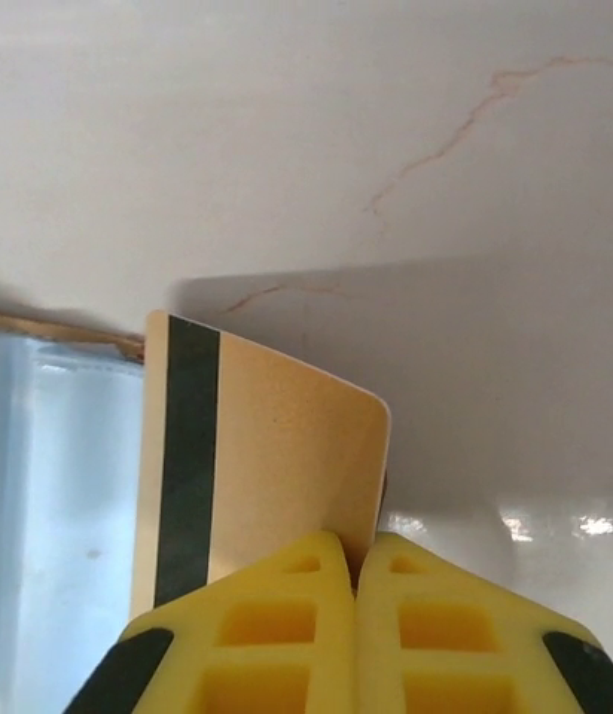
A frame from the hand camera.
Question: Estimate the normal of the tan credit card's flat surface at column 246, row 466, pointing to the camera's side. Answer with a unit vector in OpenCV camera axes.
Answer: (-0.46, 0.08, -0.88)

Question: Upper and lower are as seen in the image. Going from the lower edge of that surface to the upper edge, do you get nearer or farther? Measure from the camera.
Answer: Nearer

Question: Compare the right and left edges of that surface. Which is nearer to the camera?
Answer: Right

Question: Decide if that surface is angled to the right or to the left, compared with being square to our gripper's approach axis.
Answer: Left

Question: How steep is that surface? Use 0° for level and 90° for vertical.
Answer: 17°

